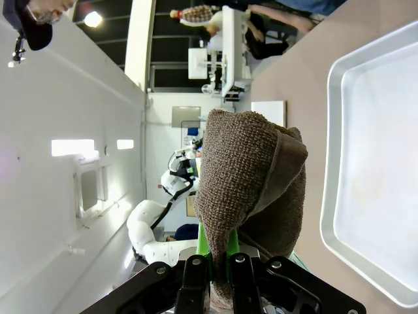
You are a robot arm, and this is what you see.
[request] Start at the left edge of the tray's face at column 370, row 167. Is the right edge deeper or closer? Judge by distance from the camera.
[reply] Closer
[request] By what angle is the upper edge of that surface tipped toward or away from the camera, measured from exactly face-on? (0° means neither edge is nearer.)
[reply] 0 degrees
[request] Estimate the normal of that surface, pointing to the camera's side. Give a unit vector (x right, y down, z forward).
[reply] [-1.00, -0.01, -0.08]
